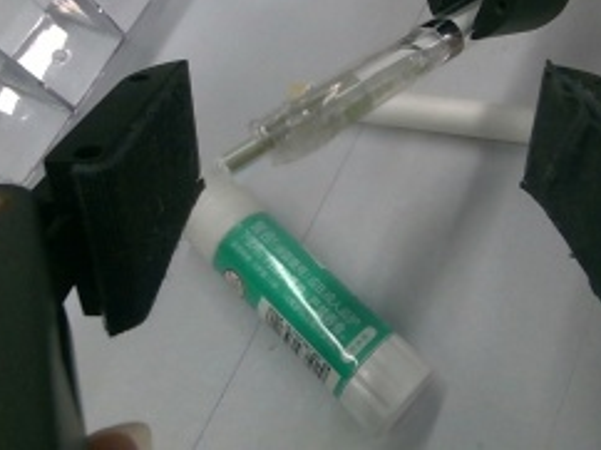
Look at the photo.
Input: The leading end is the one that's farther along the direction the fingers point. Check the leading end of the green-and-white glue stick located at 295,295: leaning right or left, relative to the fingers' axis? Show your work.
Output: Ends: upper 194,190; lower 404,409
Axis, lower to upper (right, down, forward): [-0.67, -0.63, 0.41]
Fingers: [0.05, -0.43, 0.90]
Result: left
